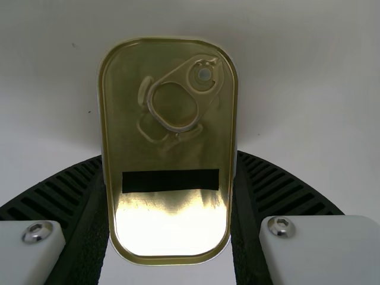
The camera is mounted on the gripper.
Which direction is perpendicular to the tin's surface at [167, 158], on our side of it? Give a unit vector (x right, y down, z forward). (0.07, 0.16, -0.98)
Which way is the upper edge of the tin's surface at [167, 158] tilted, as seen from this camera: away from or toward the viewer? toward
